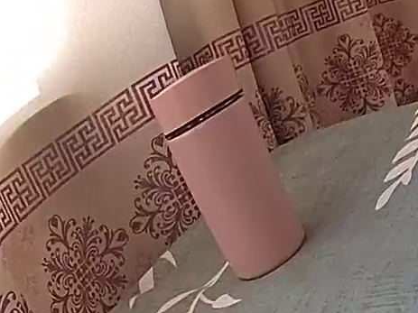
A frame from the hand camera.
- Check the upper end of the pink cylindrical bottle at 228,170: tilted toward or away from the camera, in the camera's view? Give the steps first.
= Ends: upper 193,69; lower 271,270
Axis, lower to upper (right, down, forward): x=-0.42, y=-0.89, z=-0.16
Result: toward
